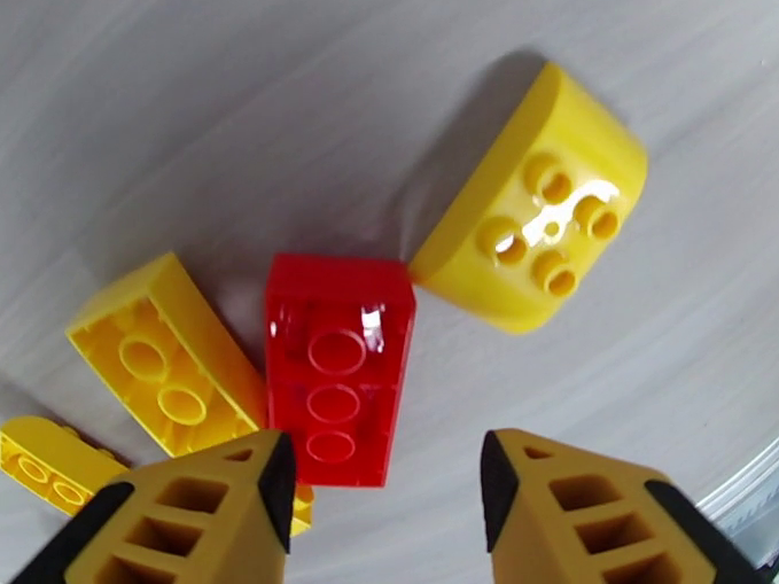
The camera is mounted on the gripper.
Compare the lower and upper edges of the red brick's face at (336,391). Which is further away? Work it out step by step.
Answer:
Normal (right, down, forward): (0.09, 0.47, -0.88)
Result: The lower edge
